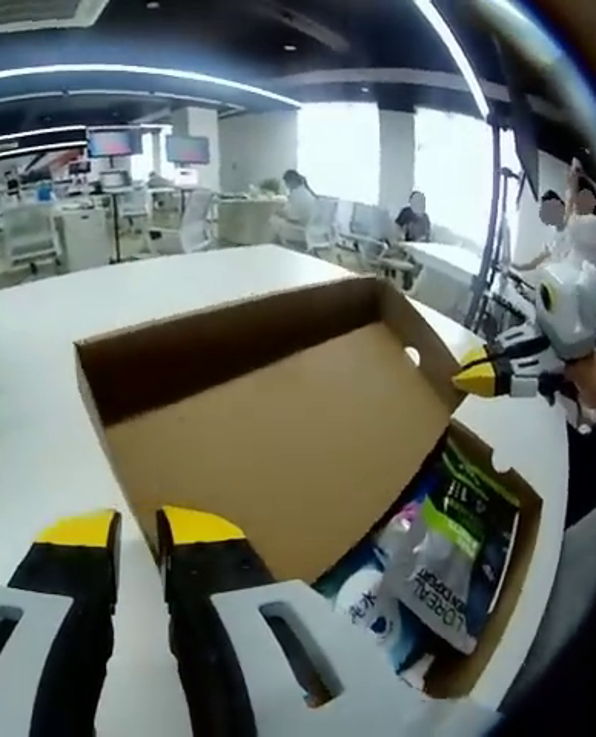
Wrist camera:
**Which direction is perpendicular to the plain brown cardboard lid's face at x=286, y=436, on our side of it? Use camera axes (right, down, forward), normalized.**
x=0.41, y=-0.59, z=-0.69

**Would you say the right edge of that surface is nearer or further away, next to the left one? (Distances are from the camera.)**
Further away

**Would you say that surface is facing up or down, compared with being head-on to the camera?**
Up

